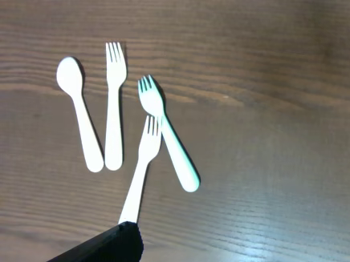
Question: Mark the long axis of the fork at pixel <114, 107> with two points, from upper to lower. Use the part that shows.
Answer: <116, 42> and <112, 170>

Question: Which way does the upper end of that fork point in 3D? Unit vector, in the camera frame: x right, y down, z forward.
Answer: [0.02, -0.99, 0.12]

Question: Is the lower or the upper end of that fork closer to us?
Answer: lower

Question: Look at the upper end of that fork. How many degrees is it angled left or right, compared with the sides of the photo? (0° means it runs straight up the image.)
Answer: right by 2 deg

